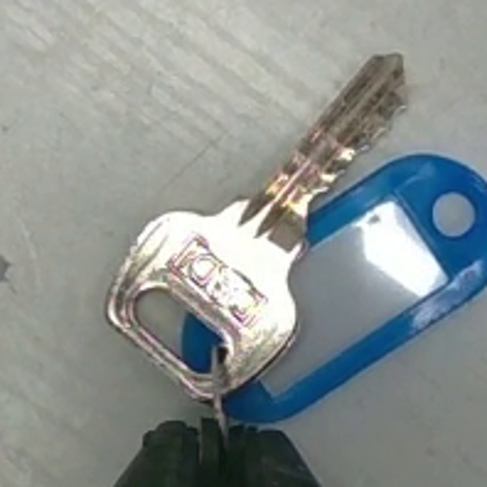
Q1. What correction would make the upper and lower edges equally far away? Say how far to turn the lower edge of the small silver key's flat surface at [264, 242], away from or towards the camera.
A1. turn it 4° away from the camera

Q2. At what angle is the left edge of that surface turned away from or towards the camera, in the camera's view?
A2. 2° towards the camera

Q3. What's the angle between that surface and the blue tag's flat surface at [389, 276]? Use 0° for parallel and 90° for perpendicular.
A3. 7°

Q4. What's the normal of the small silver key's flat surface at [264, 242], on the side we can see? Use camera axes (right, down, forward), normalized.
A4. (0.02, -0.07, -1.00)

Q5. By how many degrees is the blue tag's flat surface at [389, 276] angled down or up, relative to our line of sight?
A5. 4° down

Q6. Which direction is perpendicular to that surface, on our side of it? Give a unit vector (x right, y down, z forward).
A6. (0.03, 0.04, -1.00)

